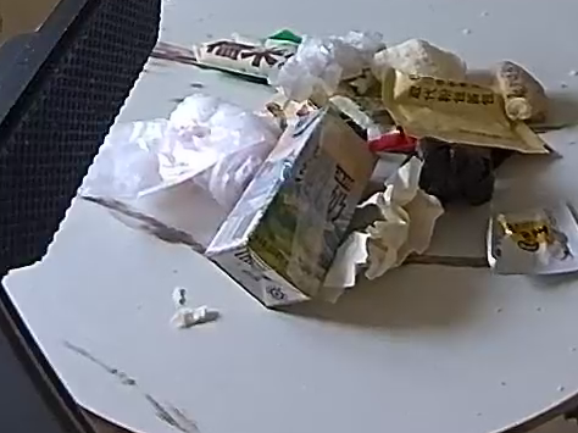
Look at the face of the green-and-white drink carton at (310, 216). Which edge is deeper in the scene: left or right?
right

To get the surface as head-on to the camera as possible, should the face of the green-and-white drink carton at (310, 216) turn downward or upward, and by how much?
turn it 14° down

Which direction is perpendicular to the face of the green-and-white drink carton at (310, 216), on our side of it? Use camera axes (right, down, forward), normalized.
x=0.62, y=-0.18, z=-0.76

